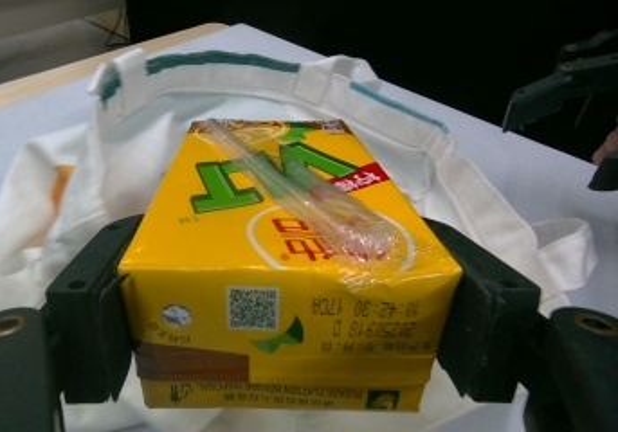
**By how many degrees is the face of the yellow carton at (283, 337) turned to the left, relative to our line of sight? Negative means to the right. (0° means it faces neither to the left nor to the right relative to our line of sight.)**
-4

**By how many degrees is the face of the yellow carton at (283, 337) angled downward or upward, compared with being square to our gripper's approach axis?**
6 degrees downward

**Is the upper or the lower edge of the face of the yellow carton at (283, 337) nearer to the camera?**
the upper edge

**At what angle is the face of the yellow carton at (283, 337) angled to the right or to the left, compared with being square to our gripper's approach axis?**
3 degrees to the left

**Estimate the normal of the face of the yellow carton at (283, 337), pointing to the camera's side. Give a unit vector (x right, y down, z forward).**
[0.12, 0.39, -0.91]

